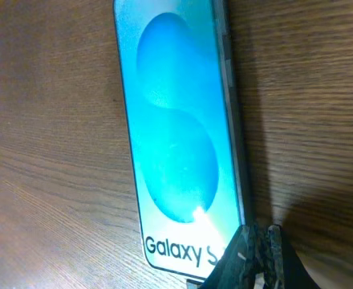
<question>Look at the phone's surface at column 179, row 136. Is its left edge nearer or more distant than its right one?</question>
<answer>more distant</answer>
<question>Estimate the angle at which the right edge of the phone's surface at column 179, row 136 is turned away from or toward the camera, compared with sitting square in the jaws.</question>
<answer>31 deg toward the camera</answer>
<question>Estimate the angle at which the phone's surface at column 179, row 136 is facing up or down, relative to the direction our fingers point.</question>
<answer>19 deg up</answer>
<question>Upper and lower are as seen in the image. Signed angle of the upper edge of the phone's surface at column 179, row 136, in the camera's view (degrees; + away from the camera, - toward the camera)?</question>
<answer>-5</answer>
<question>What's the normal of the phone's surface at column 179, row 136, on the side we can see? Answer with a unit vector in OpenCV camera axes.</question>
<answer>[-0.74, 0.08, -0.67]</answer>
